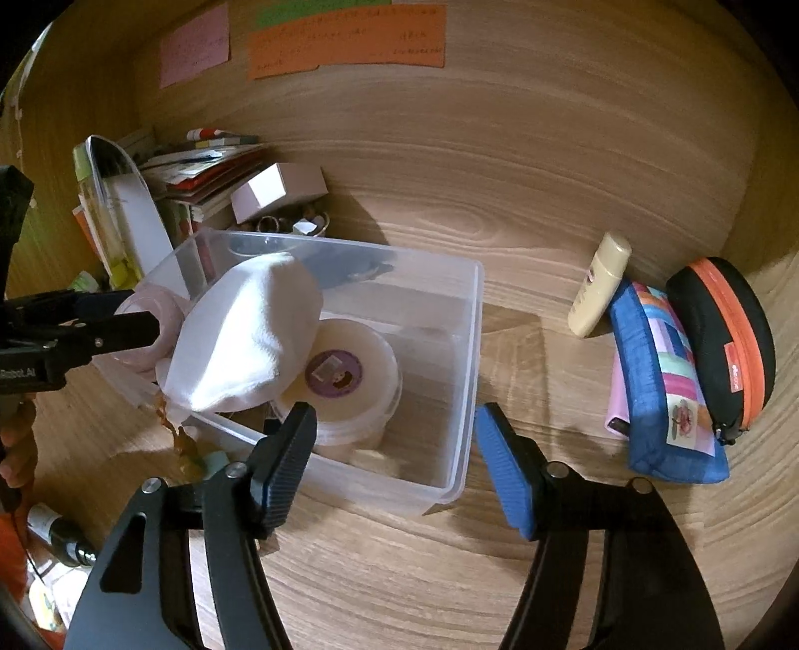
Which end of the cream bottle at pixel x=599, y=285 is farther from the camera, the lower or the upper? lower
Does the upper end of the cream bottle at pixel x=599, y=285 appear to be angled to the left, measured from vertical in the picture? no
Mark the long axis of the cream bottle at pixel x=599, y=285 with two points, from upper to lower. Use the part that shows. x=619, y=235 and x=574, y=334
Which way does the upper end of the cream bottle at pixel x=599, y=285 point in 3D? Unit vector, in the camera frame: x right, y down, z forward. [0.02, -0.72, -0.69]
